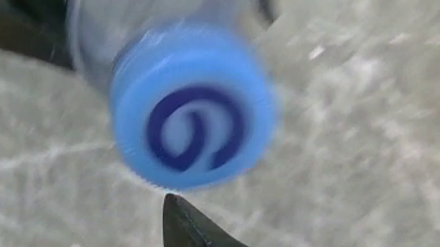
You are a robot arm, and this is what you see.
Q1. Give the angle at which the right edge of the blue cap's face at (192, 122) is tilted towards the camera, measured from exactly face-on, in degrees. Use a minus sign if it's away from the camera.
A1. -6

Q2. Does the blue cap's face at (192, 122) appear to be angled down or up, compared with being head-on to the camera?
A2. down

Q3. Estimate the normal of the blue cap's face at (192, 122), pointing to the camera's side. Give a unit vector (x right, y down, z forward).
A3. x=0.14, y=0.44, z=-0.89

